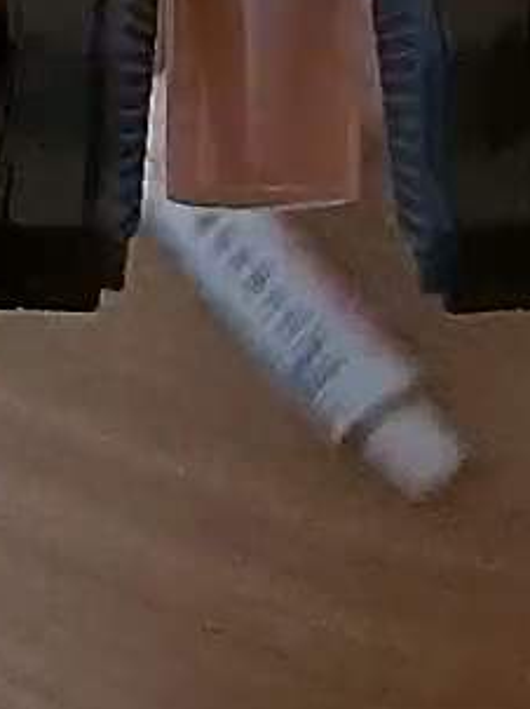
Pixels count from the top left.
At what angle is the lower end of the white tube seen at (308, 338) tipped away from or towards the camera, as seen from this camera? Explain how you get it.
Ends: lower (453, 485); upper (168, 185)
Axis, upper to lower (right, down, forward): (0.61, 0.74, -0.29)
Result: 17 degrees towards
